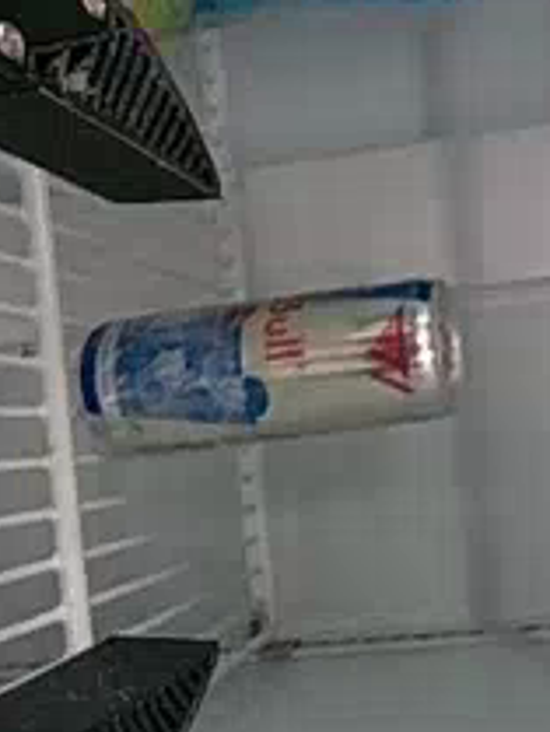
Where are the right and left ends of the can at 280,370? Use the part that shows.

458,345 and 80,397

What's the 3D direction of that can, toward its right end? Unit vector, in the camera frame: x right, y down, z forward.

[0.92, -0.14, -0.36]

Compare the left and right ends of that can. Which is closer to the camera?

The right end.

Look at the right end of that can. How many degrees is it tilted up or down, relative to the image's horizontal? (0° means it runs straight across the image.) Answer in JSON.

{"direction": "up", "degrees": 8}

